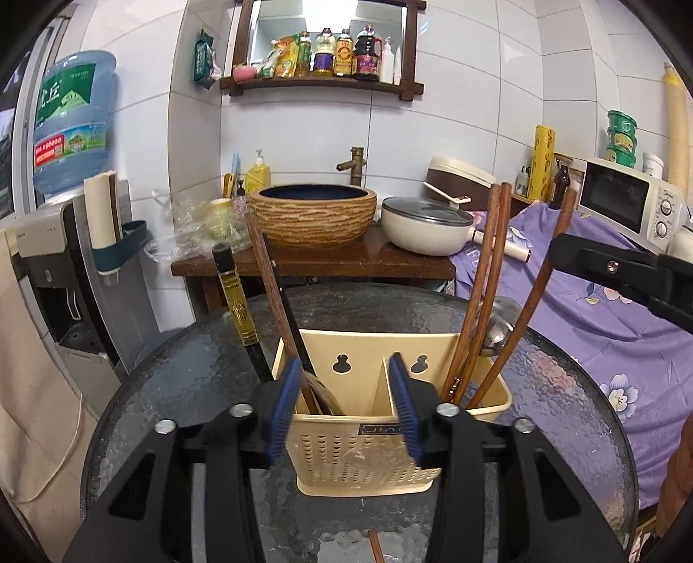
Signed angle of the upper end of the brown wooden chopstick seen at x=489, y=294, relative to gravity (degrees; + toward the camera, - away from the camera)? -21
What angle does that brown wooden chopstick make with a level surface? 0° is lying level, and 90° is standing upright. 68°
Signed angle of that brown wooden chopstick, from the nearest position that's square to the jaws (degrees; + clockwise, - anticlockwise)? 10
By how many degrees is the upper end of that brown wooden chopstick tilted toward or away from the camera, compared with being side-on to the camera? Toward by 3°
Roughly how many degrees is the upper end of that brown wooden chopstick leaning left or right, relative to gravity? Left by 7°
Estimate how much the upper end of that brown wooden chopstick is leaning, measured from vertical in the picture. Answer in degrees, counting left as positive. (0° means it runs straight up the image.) -13
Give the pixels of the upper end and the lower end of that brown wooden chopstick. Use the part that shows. x=506, y=182 and x=455, y=403
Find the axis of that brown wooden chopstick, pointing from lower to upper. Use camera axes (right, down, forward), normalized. x=0.18, y=-0.98, z=-0.11
